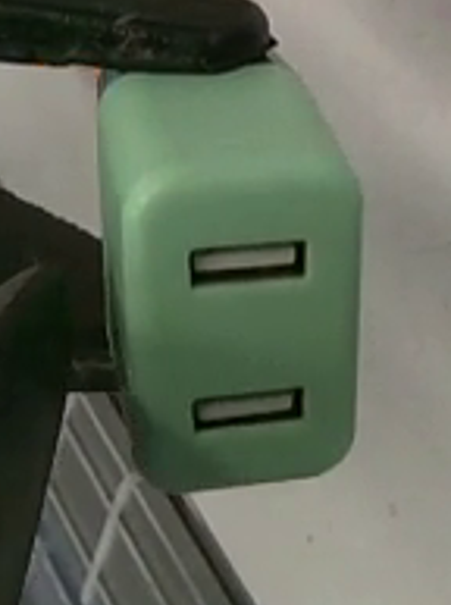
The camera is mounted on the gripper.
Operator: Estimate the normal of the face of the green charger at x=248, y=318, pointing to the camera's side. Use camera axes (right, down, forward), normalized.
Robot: x=0.06, y=0.47, z=-0.88
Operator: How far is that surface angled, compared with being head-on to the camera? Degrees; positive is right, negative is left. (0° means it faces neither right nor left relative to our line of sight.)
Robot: 5
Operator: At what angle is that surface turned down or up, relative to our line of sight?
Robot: down by 29°
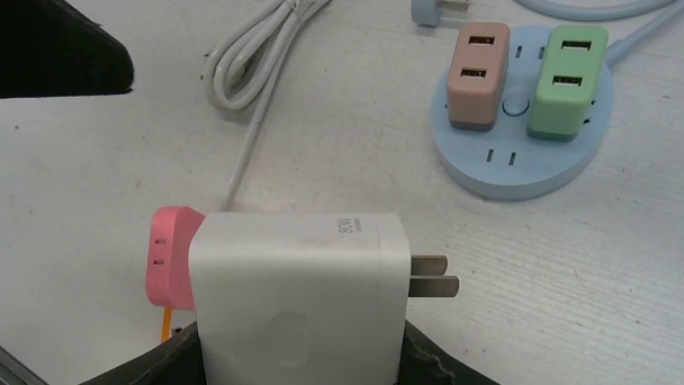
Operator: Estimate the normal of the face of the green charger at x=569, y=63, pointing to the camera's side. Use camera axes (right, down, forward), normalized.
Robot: x=-0.29, y=-0.32, z=-0.90
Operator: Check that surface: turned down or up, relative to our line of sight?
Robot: up
